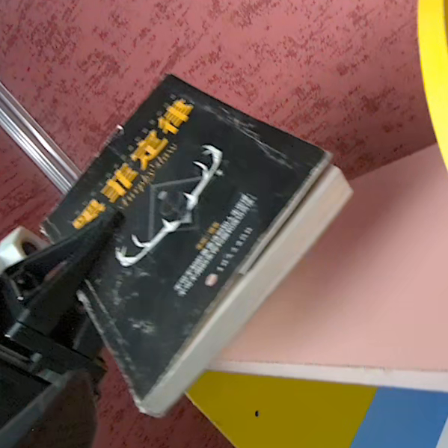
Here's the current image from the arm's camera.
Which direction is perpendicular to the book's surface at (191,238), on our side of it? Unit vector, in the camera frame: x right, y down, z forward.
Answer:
x=-0.62, y=-0.50, z=-0.61
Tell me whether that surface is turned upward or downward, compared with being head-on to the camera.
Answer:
Upward.
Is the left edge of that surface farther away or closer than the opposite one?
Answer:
Farther away.
